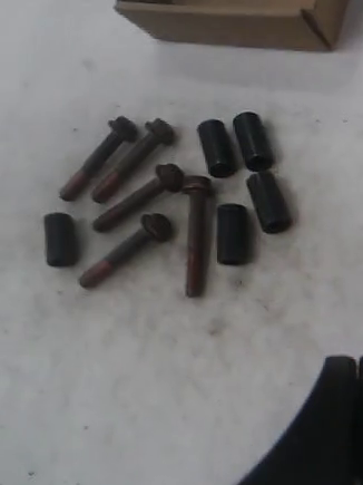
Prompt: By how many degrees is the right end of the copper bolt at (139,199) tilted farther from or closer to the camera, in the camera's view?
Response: Closer by 35 degrees

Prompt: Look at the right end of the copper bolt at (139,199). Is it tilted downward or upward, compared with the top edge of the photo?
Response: Up

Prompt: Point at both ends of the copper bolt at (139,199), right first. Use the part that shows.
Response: (181,170) and (94,229)

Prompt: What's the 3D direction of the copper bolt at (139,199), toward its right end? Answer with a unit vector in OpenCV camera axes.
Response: (0.69, -0.46, -0.55)

